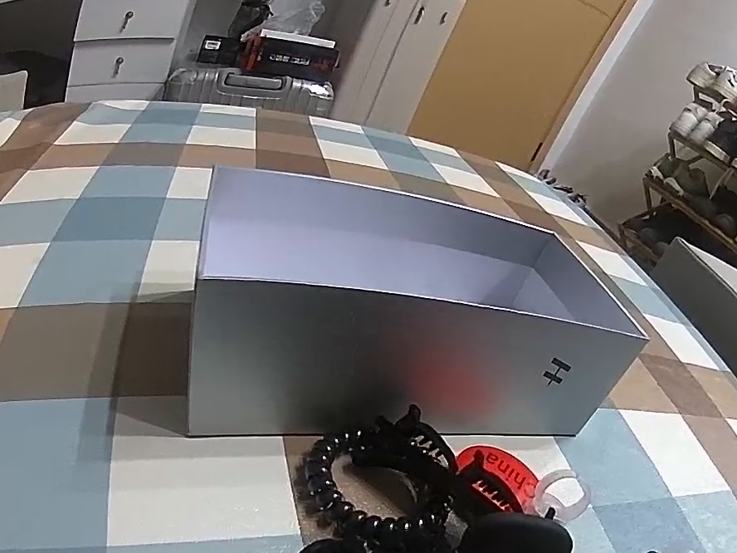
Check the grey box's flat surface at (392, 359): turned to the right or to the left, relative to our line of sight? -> Right.
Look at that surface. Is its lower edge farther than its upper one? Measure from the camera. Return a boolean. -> True
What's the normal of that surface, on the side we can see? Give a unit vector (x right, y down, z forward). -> (0.19, 0.52, -0.83)
